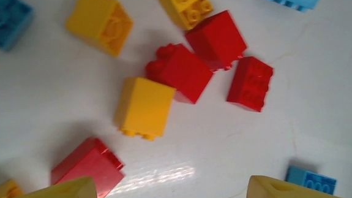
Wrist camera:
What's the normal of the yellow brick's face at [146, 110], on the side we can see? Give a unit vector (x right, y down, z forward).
(0.45, 0.06, -0.89)

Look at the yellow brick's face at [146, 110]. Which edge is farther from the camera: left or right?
The right edge

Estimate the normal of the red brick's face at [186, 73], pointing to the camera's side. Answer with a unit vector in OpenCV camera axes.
(0.44, 0.05, -0.90)

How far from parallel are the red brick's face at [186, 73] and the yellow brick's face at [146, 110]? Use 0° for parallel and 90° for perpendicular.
1 degree

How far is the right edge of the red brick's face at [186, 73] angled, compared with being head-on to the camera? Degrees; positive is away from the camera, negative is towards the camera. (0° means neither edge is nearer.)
29

